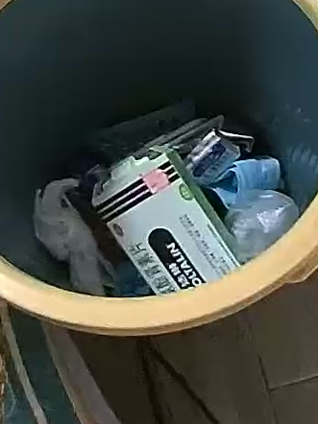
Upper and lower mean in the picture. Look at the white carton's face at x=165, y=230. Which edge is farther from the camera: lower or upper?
lower
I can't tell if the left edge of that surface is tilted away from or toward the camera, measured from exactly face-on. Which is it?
away
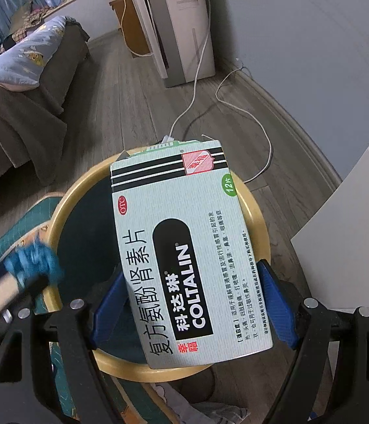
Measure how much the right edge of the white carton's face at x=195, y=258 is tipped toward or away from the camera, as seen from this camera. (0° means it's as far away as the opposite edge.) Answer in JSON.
{"direction": "toward", "degrees": 2}
